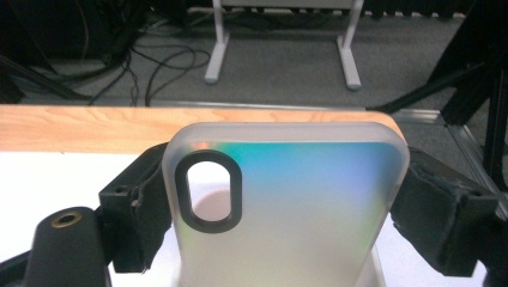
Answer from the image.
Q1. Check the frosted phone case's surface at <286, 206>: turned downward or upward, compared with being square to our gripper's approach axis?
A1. down

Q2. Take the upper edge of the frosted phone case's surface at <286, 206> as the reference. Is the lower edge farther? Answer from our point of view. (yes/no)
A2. yes

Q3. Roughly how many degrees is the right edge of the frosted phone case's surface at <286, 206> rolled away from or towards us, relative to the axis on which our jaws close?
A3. 2 degrees away

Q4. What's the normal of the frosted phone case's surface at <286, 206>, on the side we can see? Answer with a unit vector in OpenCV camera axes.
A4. [0.05, 0.45, -0.89]

